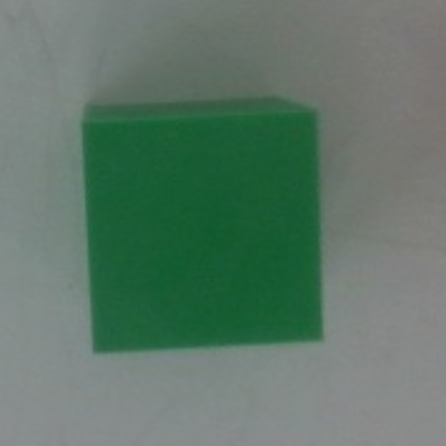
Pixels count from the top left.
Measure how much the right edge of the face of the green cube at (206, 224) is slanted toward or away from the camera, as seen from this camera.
5° away

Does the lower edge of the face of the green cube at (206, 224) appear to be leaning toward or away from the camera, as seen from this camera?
Away

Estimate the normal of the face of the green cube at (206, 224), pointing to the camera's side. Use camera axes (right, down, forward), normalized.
[0.10, 0.17, -0.98]

